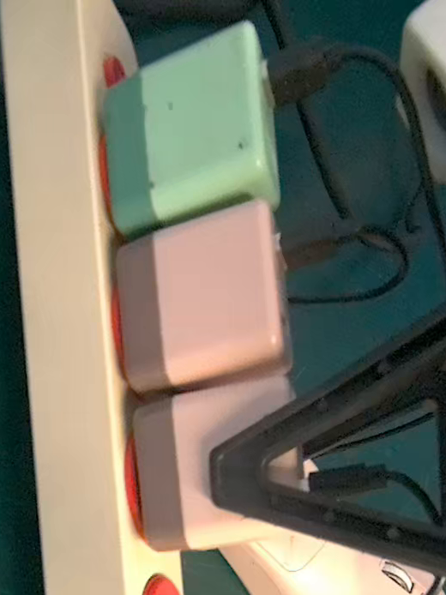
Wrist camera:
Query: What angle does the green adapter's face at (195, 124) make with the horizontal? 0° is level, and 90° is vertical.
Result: 55°
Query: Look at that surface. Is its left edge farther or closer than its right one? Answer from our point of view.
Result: farther
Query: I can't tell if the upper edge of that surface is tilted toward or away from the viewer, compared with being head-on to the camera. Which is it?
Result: away
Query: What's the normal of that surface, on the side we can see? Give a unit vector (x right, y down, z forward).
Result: (-0.16, -0.39, -0.91)
